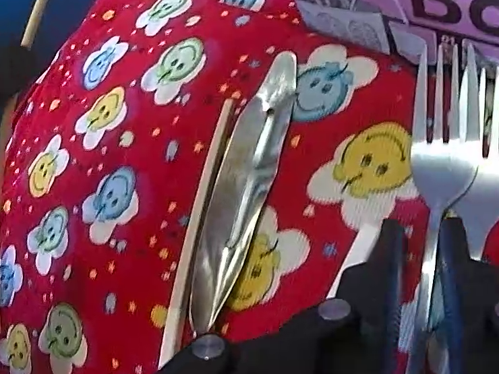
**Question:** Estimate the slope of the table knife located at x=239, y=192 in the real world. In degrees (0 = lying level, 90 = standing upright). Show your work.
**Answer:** Ends: lower x=198, y=334; upper x=293, y=53
Axis, upper to lower (right, down, forward): x=-0.33, y=0.92, z=-0.20
Up: x=-0.48, y=-0.35, z=-0.80
Result: 0°

